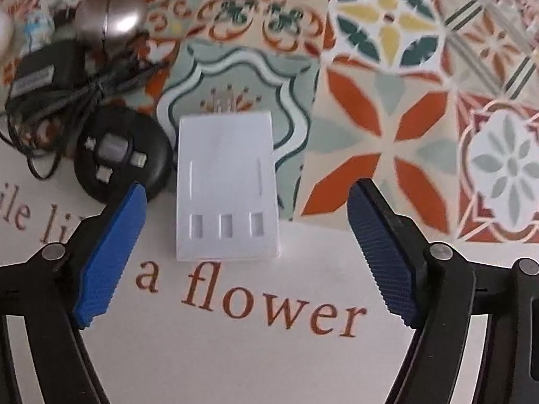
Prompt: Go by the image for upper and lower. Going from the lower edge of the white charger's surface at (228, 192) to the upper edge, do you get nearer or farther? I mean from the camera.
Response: Farther

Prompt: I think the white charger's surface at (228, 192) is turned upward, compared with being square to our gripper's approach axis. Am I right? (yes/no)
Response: Yes

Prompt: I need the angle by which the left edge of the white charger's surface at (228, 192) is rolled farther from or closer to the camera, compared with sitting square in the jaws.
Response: Farther from the camera by 4 degrees

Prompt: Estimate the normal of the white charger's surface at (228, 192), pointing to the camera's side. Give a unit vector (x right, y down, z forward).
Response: [0.00, -0.19, -0.98]

